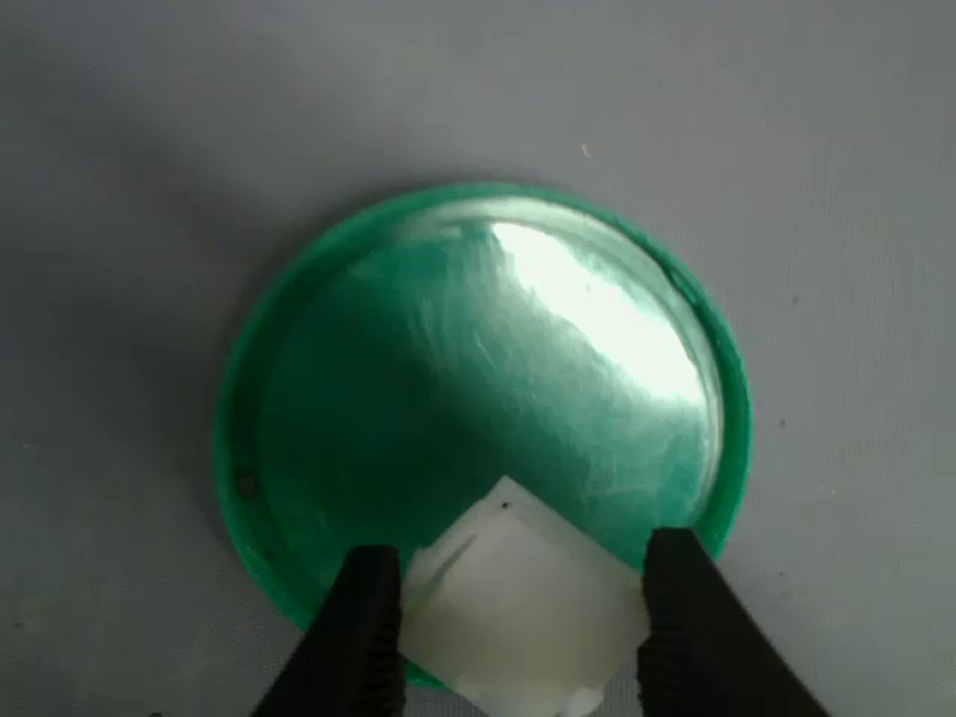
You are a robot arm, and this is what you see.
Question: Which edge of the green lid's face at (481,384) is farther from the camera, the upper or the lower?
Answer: lower

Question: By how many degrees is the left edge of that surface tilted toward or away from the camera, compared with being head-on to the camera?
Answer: 5 deg toward

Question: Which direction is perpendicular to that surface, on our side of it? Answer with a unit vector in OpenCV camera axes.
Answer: [0.07, 0.24, -0.97]

